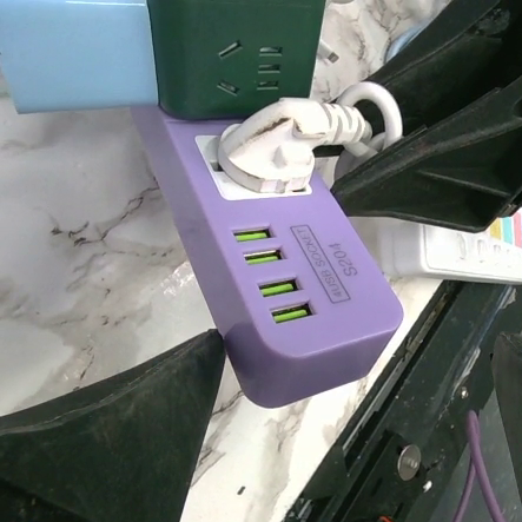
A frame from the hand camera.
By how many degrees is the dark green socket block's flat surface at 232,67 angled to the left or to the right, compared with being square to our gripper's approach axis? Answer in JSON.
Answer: {"direction": "right", "degrees": 29}
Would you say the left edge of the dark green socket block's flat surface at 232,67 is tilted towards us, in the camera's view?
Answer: yes
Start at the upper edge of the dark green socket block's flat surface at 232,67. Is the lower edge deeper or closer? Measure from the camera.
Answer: deeper
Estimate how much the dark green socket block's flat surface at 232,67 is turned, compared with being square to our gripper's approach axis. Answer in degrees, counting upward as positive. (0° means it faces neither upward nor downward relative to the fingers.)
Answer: -14
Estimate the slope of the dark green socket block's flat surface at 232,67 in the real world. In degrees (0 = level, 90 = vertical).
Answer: 50°
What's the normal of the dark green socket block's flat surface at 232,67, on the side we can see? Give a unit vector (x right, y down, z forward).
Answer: (0.35, 0.76, -0.54)
